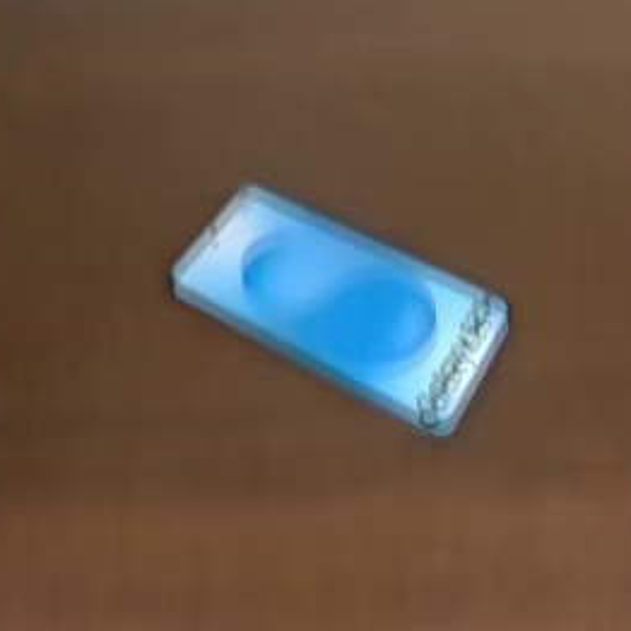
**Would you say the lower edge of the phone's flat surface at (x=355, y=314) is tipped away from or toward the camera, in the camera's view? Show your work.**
Normal (right, down, forward): [-0.08, -0.53, -0.84]
Result: toward the camera

